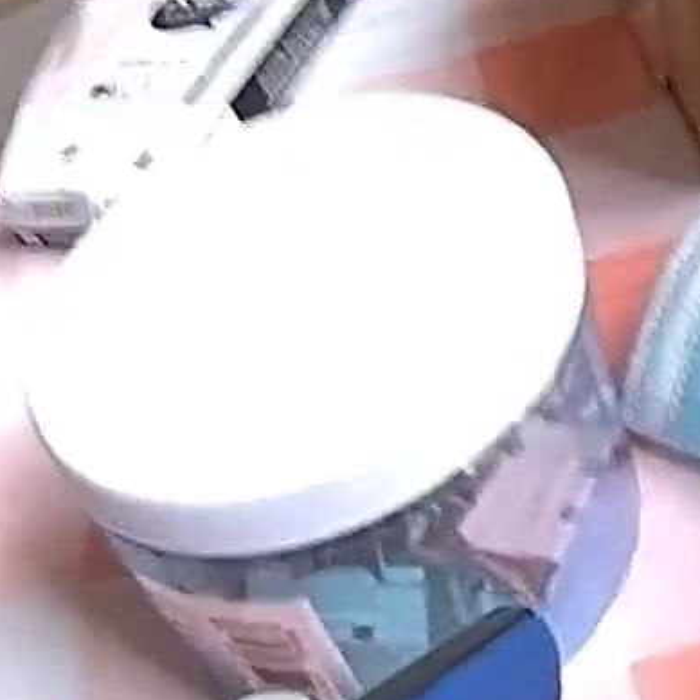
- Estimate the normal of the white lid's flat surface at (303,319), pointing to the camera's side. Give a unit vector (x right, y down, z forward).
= (-0.26, -0.70, -0.66)
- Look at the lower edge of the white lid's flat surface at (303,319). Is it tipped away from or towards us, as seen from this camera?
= Towards us
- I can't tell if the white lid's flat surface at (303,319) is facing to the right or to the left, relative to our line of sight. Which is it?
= To the left
